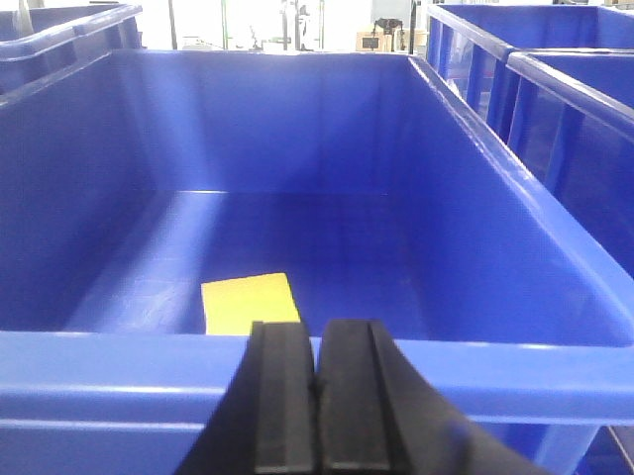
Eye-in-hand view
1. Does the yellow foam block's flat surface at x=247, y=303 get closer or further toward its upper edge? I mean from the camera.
Further.
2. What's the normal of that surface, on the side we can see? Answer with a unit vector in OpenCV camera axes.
[0.05, -0.76, -0.65]
